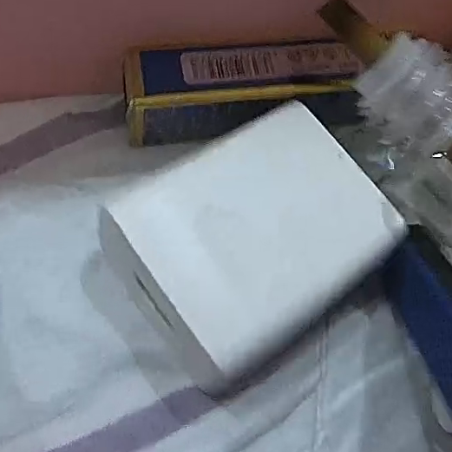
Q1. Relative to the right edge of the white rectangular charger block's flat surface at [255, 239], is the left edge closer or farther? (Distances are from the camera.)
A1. closer

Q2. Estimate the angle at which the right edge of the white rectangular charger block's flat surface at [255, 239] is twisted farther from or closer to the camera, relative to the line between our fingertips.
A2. farther from the camera by 5°

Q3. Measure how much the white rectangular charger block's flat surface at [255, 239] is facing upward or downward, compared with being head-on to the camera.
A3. upward by 17°

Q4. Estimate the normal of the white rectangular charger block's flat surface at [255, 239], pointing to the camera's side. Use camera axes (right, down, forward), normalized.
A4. (0.20, -0.30, -0.93)

